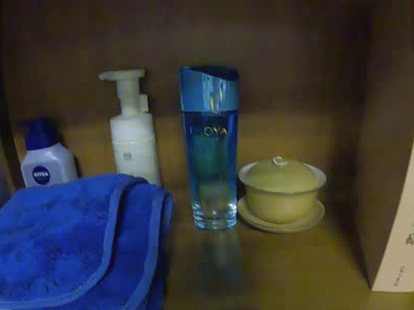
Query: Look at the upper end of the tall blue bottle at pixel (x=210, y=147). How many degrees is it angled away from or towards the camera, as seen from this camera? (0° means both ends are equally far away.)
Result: Towards the camera by 21 degrees.
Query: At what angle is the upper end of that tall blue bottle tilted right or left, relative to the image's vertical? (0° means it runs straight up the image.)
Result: Left by 3 degrees.
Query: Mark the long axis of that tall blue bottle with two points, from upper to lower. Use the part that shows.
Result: (x=208, y=66) and (x=215, y=229)
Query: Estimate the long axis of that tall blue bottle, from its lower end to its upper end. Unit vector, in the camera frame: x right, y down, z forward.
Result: [-0.05, -0.93, -0.35]
